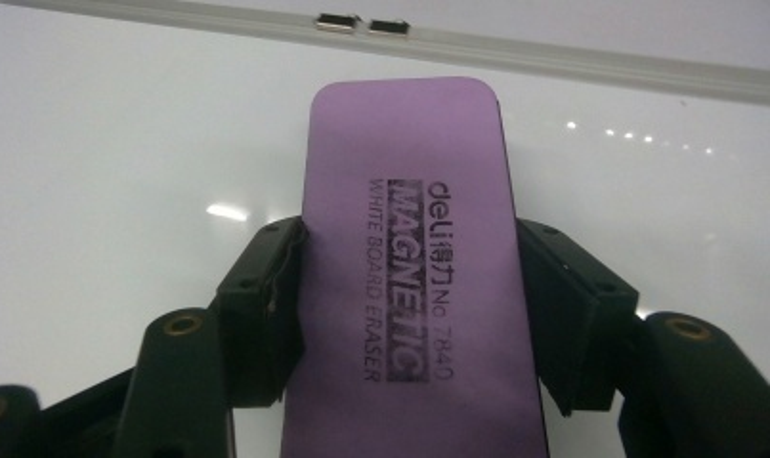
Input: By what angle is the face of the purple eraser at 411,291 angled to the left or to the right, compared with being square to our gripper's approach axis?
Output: 6° left.
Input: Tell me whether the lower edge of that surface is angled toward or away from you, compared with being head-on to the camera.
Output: Toward.
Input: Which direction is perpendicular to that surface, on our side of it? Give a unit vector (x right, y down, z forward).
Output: [-0.03, -0.34, -0.94]
